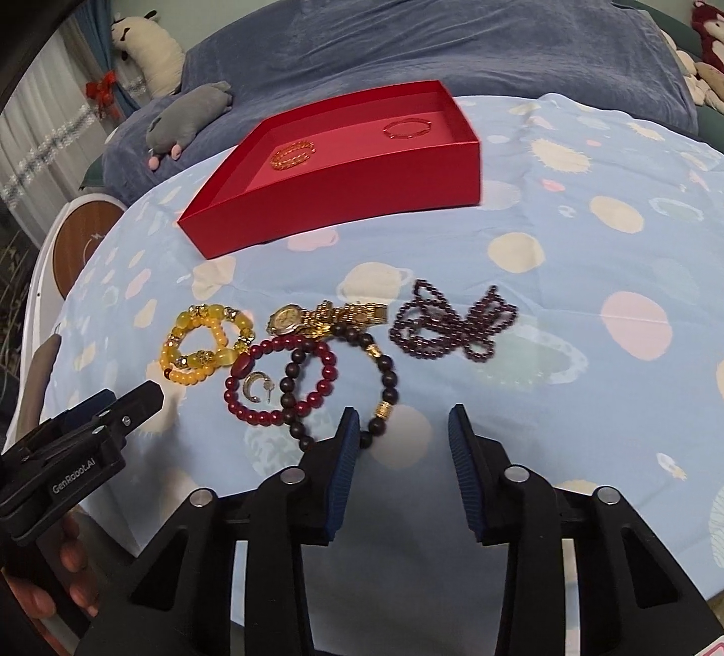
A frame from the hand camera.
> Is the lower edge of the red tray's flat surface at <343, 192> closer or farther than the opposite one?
Farther
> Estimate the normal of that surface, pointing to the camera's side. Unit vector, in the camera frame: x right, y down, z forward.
(-0.04, 0.85, -0.53)
